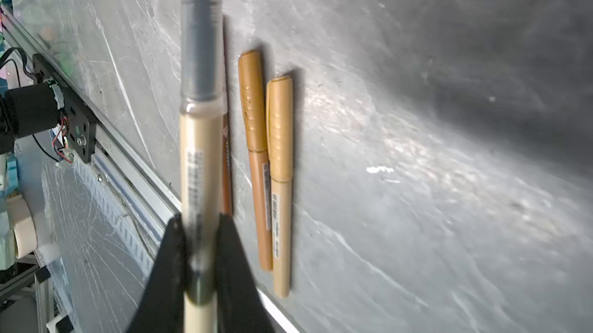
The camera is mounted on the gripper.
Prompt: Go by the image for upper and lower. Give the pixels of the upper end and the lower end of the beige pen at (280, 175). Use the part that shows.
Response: (279, 75) and (282, 297)

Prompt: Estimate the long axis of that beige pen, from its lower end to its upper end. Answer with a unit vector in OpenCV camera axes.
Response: (0.04, -0.87, -0.49)

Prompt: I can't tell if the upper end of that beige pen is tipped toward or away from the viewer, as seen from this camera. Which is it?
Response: Toward

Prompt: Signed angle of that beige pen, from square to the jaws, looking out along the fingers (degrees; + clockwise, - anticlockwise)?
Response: -4

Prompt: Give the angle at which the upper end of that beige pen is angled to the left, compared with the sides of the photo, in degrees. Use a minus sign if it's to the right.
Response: 1

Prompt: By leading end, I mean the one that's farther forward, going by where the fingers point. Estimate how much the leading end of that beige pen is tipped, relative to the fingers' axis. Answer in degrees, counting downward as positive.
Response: -75

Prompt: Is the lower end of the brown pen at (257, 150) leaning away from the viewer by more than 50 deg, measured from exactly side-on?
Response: No

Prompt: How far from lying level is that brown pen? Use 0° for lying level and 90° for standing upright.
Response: 1 deg

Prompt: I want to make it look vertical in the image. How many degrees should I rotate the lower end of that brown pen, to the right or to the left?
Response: Turn it 5 deg left

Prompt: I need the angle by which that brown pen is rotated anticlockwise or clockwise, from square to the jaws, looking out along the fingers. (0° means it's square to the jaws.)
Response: 7 deg anticlockwise

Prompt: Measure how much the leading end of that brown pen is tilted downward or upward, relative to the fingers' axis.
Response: 72 deg up

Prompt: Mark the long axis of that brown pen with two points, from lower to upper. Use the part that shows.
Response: (267, 270) and (248, 51)

